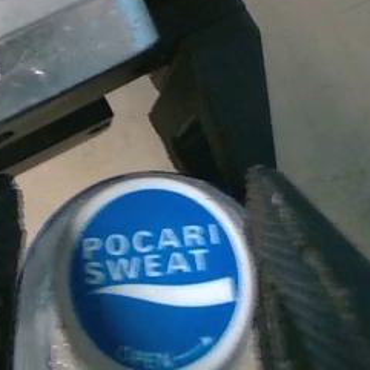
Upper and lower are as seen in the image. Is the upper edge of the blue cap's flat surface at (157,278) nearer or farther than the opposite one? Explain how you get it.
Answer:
Normal (right, down, forward): (0.03, -0.40, -0.92)
Result: farther
